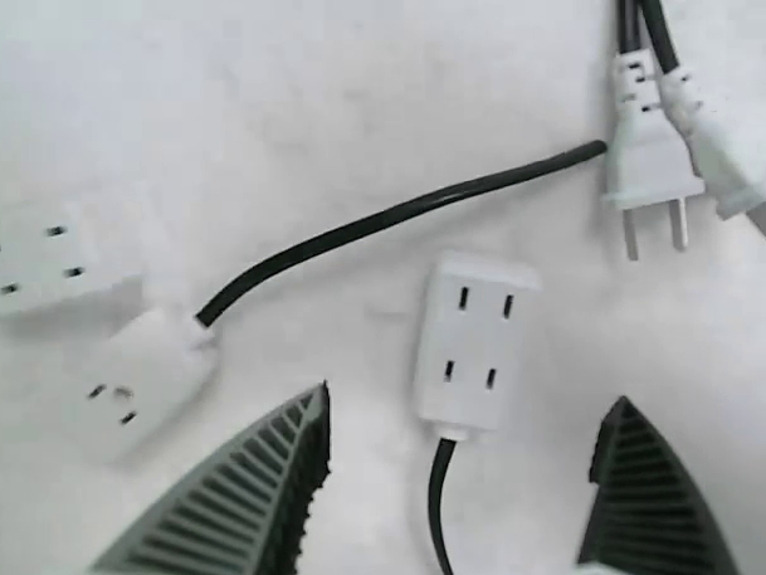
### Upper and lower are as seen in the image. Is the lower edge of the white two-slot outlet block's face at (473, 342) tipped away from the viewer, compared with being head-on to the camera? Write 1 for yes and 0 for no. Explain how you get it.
Normal (right, down, forward): (0.03, 0.36, -0.93)
Result: 1

